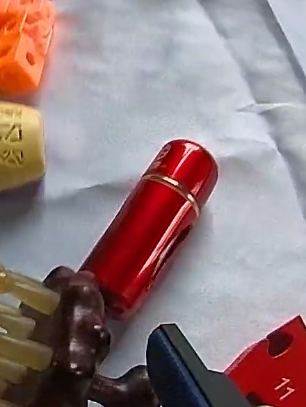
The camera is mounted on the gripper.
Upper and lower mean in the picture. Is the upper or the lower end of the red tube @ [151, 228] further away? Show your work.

Ends: lower [99, 309]; upper [200, 145]
Axis, upper to lower (right, down, forward): (-0.49, 0.77, -0.41)
Result: the upper end

